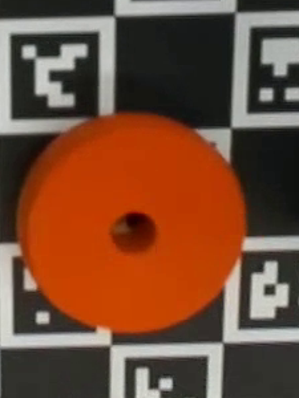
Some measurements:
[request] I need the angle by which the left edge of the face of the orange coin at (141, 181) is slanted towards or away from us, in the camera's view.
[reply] 13° towards us.
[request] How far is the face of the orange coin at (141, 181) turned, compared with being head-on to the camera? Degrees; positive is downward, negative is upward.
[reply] 20
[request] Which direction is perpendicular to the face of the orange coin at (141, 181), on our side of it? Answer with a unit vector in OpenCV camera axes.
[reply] x=0.23, y=0.34, z=-0.91
